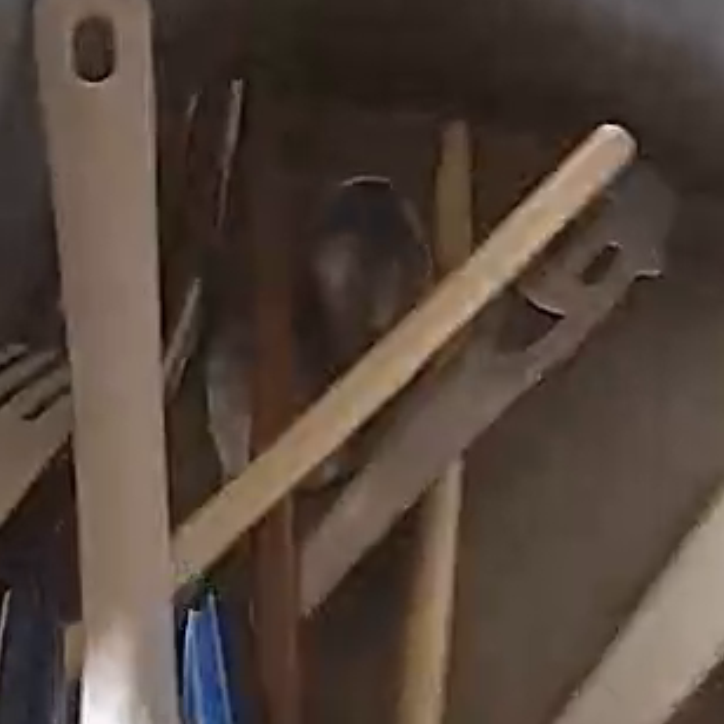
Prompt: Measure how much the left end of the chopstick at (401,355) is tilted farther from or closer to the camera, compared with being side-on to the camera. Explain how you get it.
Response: Ends: left (169,573); right (627,131)
Axis, right to left (right, down, forward): [-0.70, 0.66, -0.27]
Result: 18 deg closer

